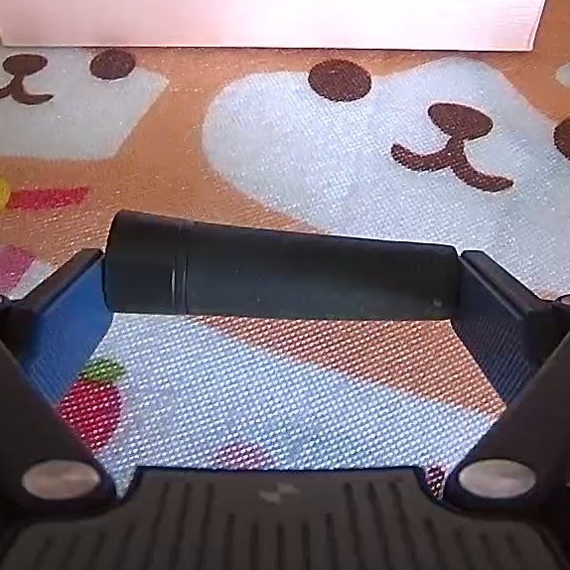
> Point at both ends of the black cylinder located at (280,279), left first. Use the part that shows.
(104,263) and (458,287)
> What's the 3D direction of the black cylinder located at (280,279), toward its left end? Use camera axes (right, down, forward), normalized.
x=-0.99, y=-0.07, z=-0.15
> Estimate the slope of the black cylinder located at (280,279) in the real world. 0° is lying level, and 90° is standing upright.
6 degrees
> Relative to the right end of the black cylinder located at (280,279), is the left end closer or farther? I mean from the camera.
Closer
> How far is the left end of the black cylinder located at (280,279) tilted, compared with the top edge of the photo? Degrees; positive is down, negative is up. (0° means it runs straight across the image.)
-4
